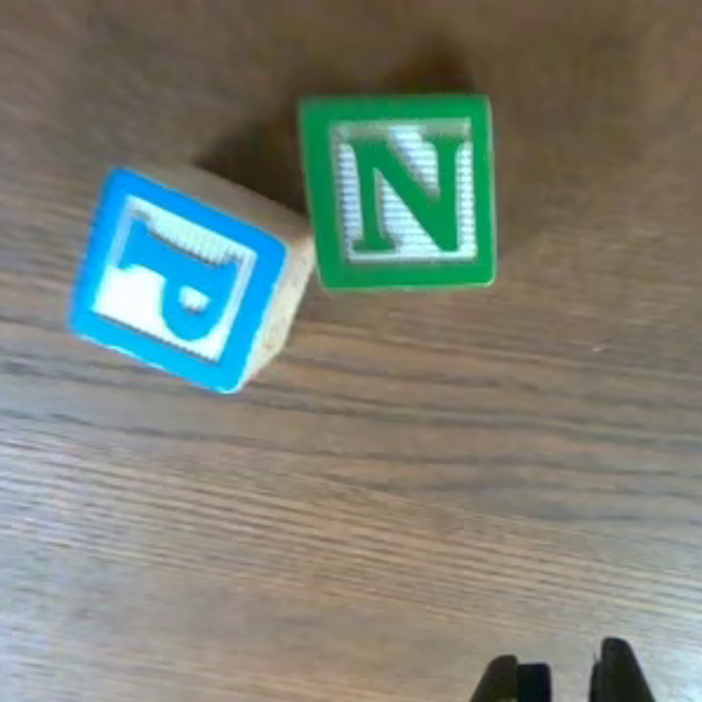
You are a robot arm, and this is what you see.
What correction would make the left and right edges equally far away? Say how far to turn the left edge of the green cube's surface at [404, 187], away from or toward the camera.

Turn it toward the camera by 7 degrees

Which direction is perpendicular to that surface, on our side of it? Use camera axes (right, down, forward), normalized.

(-0.19, 0.24, -0.95)

